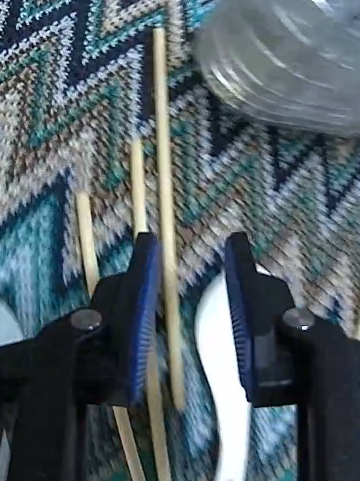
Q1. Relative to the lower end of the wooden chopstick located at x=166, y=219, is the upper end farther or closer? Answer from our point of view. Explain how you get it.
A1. Ends: upper x=159, y=27; lower x=179, y=410
Axis, lower to upper (right, down, forward): [-0.06, -0.99, 0.09]
Result: Farther.

